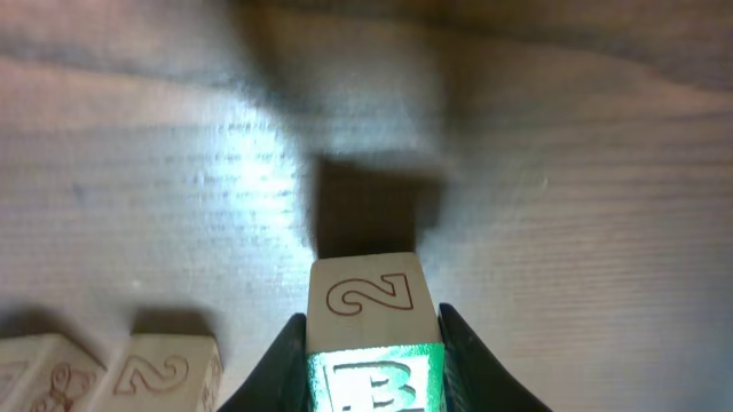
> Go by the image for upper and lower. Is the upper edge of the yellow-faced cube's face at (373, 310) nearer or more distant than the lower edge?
more distant
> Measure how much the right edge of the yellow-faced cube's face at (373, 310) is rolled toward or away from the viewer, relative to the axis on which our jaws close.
toward by 1°
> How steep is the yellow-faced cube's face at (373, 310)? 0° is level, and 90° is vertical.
86°
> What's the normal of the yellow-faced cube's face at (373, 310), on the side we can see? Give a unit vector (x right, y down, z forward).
x=-0.02, y=-0.81, z=-0.58
